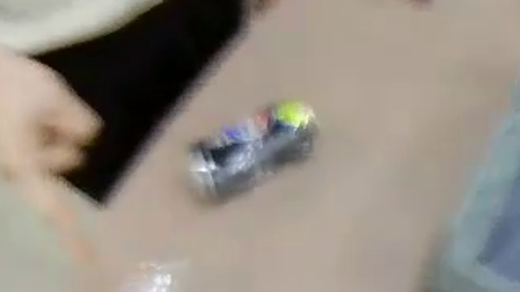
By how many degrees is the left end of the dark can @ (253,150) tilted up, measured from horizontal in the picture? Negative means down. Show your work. Ends: left (192,183); right (315,118)
Result: -28
